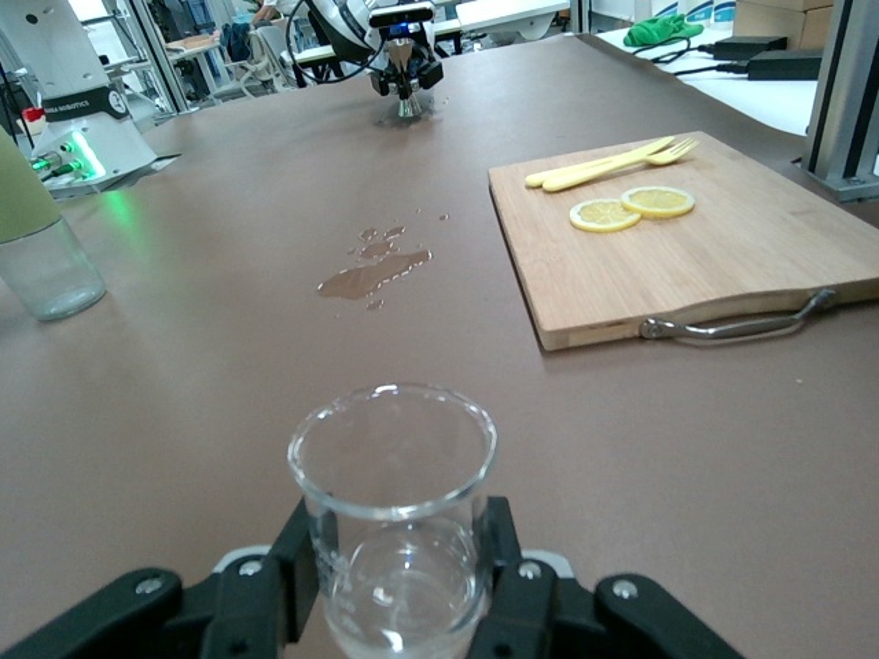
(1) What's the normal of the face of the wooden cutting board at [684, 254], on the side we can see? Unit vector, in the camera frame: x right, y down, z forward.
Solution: x=-0.18, y=-0.81, z=-0.56
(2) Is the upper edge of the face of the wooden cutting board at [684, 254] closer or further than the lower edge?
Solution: Further
